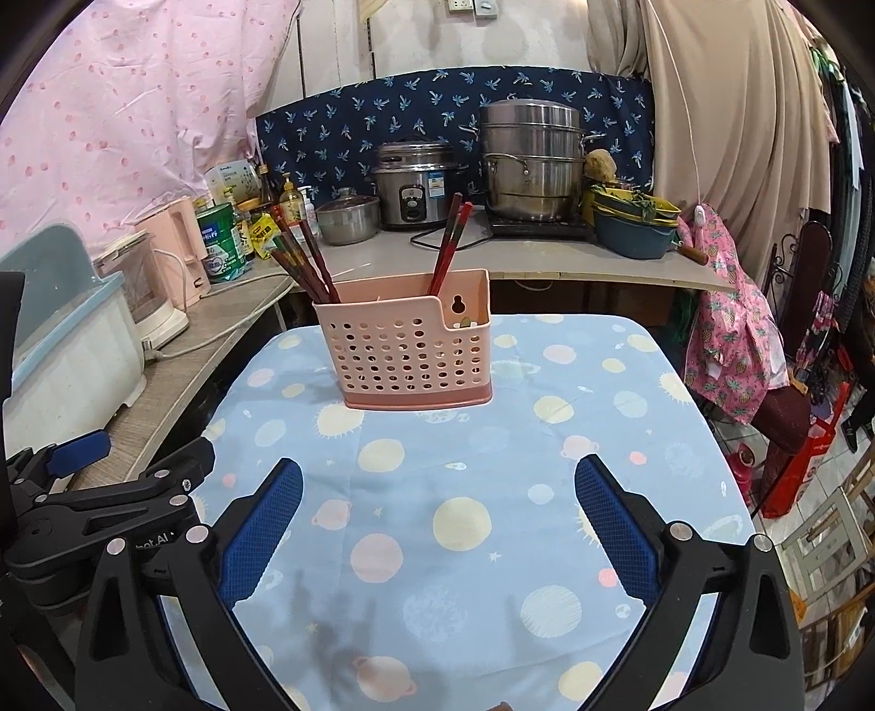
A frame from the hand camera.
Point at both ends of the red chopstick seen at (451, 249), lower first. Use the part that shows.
(433, 296) and (469, 202)

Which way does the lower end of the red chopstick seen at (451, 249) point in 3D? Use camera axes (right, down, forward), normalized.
x=-0.31, y=0.74, z=0.59

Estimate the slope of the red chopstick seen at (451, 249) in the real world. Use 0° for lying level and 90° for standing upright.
66°.

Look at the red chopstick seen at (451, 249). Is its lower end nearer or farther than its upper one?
Farther.

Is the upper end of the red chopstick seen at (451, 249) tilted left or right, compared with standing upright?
Right.

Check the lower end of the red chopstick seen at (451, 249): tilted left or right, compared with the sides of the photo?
Left.

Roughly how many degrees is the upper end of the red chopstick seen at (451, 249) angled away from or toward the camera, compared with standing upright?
Toward the camera by 3°.

